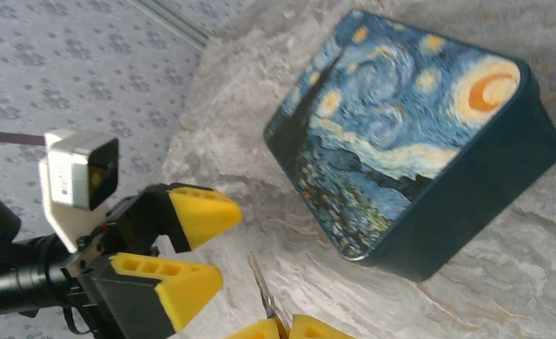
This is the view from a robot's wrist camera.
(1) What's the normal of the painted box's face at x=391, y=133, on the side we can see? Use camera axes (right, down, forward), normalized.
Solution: x=-0.75, y=-0.38, z=-0.55
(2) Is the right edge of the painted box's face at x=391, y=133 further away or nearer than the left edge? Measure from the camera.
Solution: nearer
